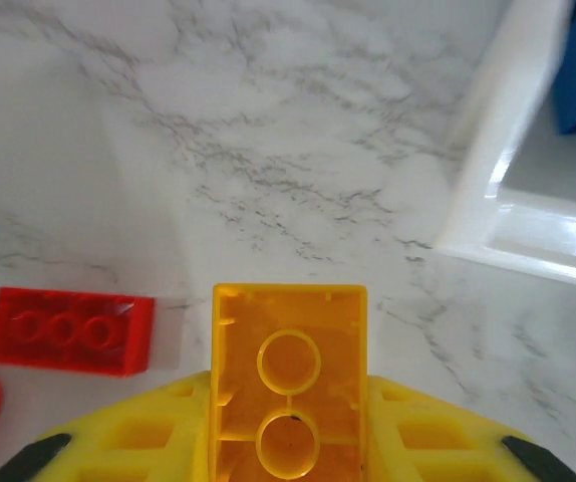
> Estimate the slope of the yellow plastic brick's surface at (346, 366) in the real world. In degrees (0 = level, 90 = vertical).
1°
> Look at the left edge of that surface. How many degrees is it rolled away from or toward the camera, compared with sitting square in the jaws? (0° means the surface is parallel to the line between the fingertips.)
7° away
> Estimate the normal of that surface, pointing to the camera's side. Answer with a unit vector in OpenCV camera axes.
[-0.13, -0.17, -0.98]
